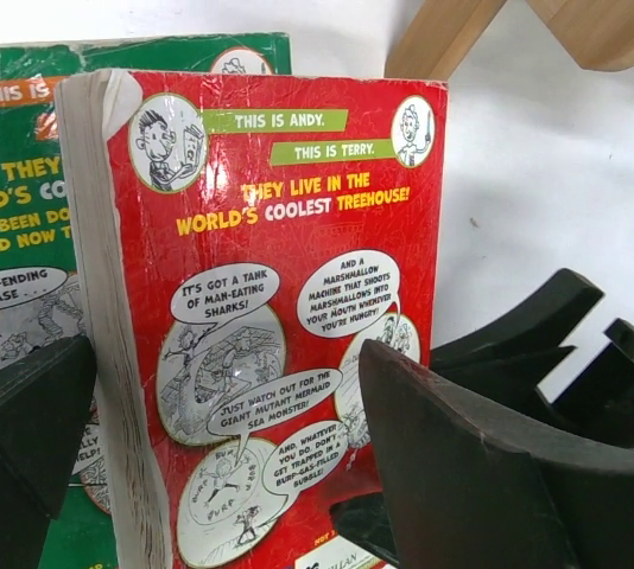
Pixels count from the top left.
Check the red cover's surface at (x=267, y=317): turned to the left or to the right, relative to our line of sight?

To the right.

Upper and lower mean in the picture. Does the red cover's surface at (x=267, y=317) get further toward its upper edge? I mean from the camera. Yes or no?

No.

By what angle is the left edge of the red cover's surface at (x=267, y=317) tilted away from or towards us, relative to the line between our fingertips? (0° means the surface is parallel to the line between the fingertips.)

Towards us by 33 deg.

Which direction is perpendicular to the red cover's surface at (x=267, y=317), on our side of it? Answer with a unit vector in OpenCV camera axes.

[0.64, 0.22, -0.74]

